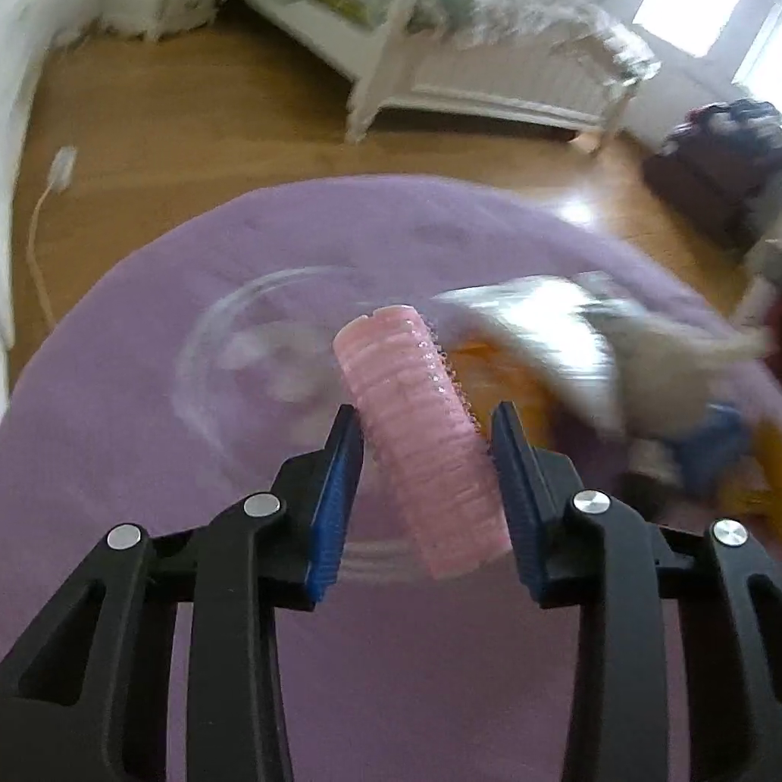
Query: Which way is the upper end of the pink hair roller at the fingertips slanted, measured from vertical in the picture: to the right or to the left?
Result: to the left
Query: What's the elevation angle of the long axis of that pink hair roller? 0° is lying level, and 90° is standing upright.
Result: 3°
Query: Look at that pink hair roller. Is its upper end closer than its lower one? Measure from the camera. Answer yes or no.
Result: no
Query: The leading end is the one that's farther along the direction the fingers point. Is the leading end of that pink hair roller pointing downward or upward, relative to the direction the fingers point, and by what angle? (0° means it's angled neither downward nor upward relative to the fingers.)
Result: 38° upward
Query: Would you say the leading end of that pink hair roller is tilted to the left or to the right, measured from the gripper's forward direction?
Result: to the left
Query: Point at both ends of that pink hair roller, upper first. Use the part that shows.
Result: [377, 309] and [476, 569]
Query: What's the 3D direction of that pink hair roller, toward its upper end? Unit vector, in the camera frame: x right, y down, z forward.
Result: x=-0.29, y=-0.85, z=0.44
